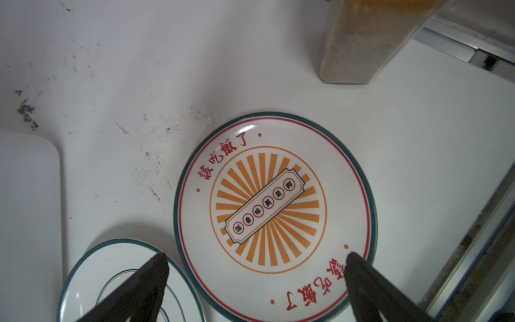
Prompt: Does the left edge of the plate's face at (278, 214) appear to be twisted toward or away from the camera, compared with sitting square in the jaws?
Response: away

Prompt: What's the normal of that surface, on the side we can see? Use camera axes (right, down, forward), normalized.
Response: [-0.20, -0.03, -0.98]

